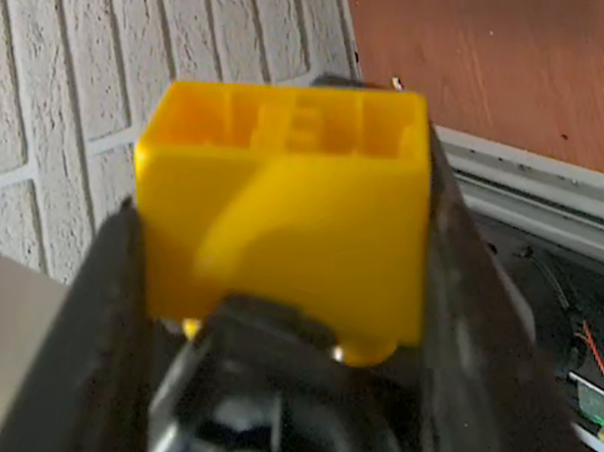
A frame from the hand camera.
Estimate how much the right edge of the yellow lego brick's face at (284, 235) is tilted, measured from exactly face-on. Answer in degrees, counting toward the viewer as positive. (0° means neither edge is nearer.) 6
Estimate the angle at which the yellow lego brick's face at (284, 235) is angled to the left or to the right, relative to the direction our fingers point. to the left by 4°
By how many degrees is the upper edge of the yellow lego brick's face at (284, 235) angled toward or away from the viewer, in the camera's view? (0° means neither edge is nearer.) toward the viewer by 41°
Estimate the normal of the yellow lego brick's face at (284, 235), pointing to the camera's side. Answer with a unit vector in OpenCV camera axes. x=-0.06, y=0.64, z=-0.76
